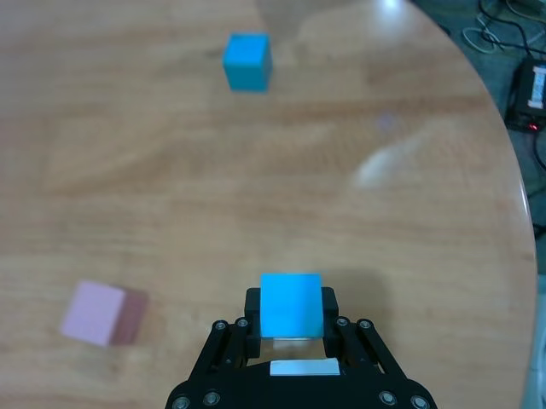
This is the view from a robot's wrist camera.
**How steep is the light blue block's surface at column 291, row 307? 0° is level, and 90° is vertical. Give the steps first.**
Normal (right, down, forward): x=-0.01, y=-0.48, z=-0.88
Up: x=-0.12, y=-0.39, z=-0.91
Result: 8°

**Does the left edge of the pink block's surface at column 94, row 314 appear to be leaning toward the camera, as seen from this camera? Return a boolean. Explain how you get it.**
Normal (right, down, forward): x=-0.12, y=-0.40, z=-0.91
Result: false

